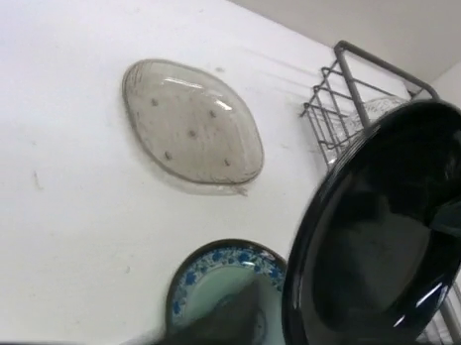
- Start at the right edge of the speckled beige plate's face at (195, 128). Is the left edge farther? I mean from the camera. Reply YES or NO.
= NO
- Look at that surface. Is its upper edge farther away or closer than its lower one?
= Farther away.
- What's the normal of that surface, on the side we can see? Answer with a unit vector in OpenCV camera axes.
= x=0.51, y=-0.50, z=-0.70
